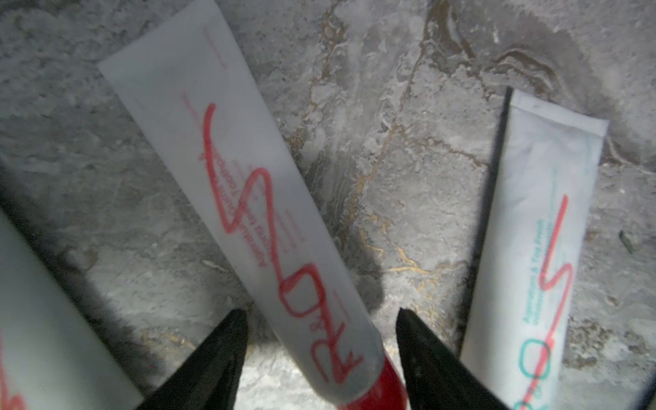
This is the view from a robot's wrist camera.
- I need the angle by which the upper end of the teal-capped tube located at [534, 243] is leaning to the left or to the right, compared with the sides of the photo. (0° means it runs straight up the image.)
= 10° right.
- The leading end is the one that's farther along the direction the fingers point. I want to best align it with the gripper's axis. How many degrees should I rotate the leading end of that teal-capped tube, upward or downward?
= Turn it 57° down.
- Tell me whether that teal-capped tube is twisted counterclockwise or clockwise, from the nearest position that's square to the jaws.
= CW.
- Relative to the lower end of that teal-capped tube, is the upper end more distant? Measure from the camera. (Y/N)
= Y
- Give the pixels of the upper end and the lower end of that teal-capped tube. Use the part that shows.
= [562, 83] and [505, 405]
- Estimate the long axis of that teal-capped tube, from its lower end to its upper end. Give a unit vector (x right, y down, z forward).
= x=0.28, y=-0.96, z=0.07
